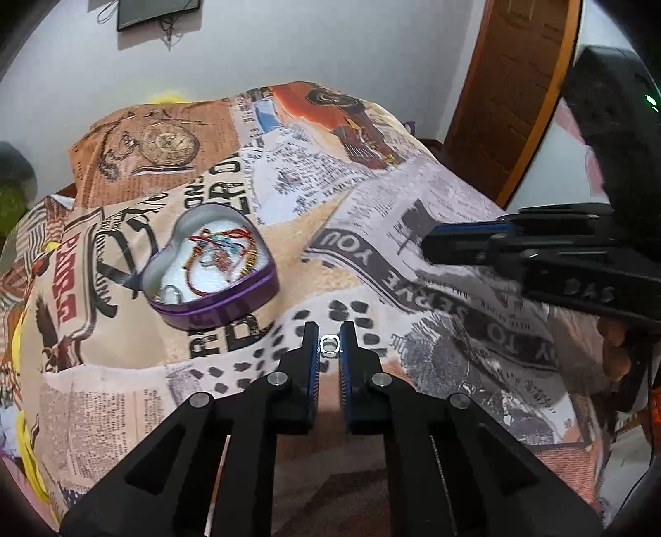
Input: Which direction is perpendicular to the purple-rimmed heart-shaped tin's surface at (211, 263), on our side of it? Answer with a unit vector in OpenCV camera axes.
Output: (0.03, -0.58, -0.81)
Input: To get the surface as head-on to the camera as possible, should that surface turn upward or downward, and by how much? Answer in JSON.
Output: {"turn": "down", "degrees": 39}
